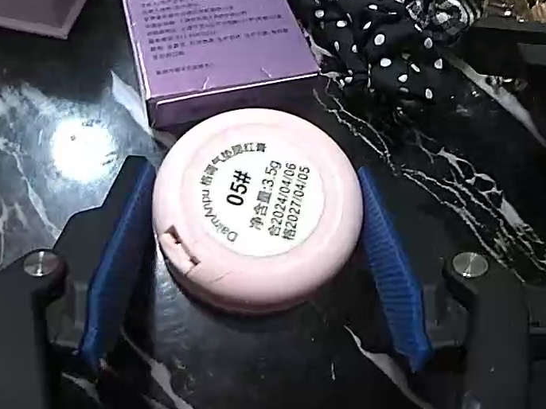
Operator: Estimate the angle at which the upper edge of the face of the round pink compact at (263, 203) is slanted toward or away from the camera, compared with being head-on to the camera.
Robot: Away by 20 deg.
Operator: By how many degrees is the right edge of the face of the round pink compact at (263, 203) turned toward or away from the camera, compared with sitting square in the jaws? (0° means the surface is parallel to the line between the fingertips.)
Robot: Away by 2 deg.
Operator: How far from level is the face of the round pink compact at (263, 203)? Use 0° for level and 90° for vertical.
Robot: 2 deg.
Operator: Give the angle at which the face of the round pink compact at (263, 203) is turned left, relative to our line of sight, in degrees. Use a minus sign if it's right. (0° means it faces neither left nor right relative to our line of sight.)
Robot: -4
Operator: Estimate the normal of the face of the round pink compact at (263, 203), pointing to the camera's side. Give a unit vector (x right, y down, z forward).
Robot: [0.09, -0.34, -0.94]
